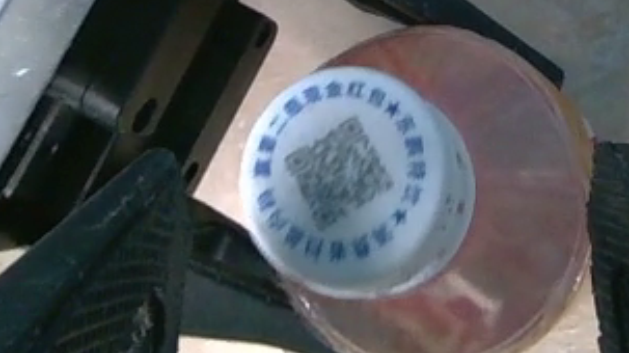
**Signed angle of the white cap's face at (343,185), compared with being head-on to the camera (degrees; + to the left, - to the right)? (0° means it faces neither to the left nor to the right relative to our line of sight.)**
15

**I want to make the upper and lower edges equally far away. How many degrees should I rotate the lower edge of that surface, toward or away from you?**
turn it 2 degrees away from me

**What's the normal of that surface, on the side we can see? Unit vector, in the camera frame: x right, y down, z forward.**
(-0.30, -0.05, -0.95)

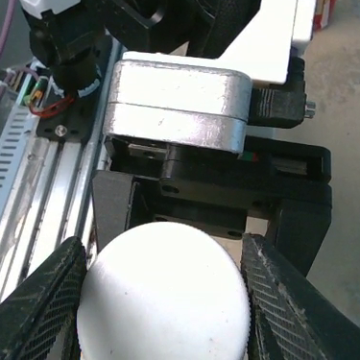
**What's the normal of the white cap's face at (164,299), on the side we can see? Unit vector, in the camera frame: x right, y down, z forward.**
(-0.04, -0.27, -0.96)

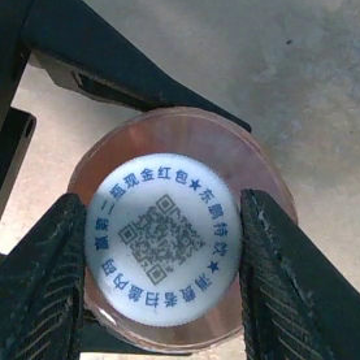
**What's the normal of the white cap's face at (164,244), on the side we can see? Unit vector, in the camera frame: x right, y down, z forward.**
(0.03, 0.01, -1.00)

